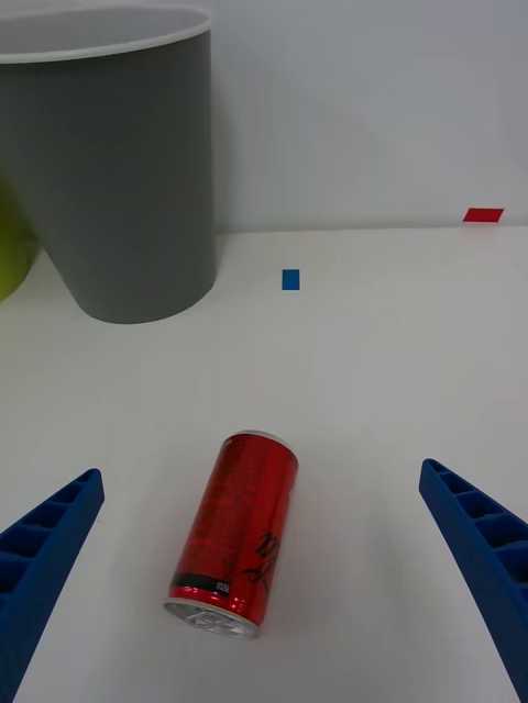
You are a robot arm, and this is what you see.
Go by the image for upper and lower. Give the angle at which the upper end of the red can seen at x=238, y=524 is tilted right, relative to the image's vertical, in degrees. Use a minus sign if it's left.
16
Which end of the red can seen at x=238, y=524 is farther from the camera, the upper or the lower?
The upper end.
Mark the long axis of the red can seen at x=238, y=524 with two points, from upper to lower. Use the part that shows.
x=264, y=432 and x=208, y=630
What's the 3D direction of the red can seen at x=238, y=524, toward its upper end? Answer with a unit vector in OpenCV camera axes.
(0.23, -0.70, 0.67)
